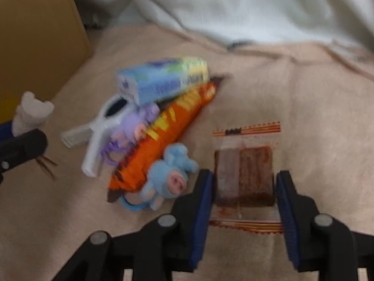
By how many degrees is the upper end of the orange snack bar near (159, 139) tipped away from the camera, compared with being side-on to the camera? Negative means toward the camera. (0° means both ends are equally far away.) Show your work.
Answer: Ends: upper (213, 78); lower (109, 201)
Axis, lower to upper (right, down, forward): (0.58, -0.71, 0.40)
Result: 22
